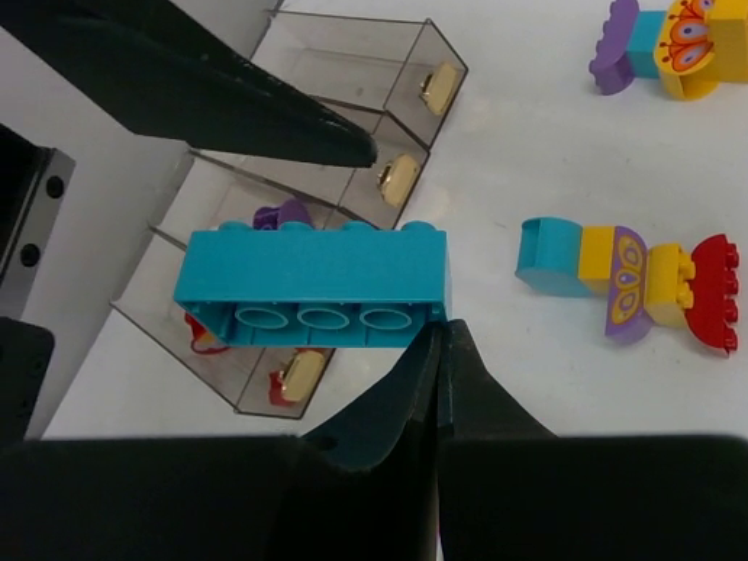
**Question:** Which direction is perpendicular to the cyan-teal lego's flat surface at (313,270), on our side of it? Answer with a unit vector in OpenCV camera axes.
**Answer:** [-0.17, -0.42, -0.89]

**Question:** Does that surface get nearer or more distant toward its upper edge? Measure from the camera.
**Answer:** more distant

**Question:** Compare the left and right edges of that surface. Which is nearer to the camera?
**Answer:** right

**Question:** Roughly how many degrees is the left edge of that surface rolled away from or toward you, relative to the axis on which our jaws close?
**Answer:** 1° away

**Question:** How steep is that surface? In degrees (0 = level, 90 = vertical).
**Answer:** 27°

